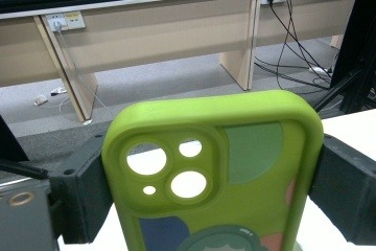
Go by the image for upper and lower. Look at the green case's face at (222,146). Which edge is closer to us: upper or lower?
The upper edge
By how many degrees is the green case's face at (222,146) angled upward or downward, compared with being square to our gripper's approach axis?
Downward by 6°
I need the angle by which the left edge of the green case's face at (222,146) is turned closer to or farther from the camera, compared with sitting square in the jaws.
Closer to the camera by 5°
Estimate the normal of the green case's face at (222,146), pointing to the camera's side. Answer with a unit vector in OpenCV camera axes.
[0.07, 0.39, -0.92]
